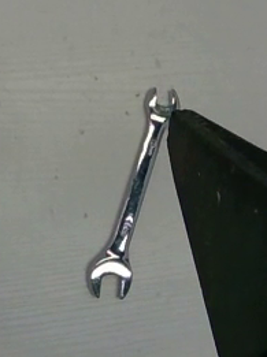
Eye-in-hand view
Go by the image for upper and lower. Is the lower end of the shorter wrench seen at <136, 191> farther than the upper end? no
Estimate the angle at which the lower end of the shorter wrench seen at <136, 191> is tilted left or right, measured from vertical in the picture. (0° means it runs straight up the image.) 17 degrees left
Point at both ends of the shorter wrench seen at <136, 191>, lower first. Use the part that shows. <102, 299> and <166, 88>
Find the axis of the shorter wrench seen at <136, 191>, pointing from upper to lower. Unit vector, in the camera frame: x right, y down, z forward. x=-0.30, y=0.94, z=-0.16
